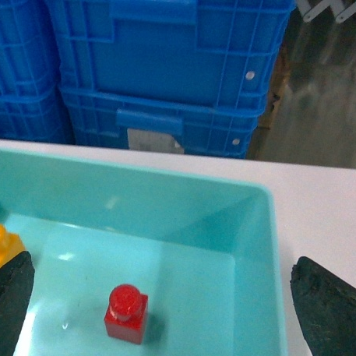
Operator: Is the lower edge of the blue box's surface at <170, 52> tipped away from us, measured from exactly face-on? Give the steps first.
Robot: Normal (right, down, forward): (-0.18, 0.71, -0.68)
Result: yes
